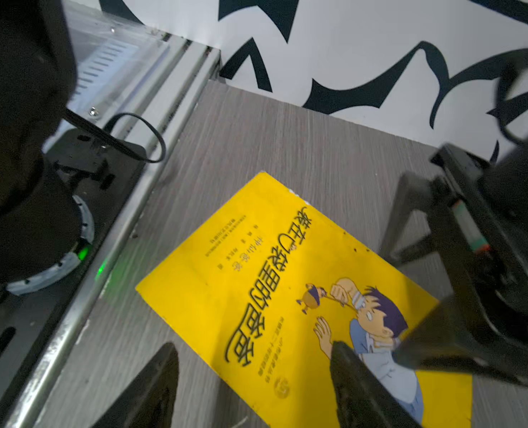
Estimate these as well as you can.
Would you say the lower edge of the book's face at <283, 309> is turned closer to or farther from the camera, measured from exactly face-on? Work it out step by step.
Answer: Normal (right, down, forward): x=0.21, y=-0.55, z=-0.81
Result: Closer
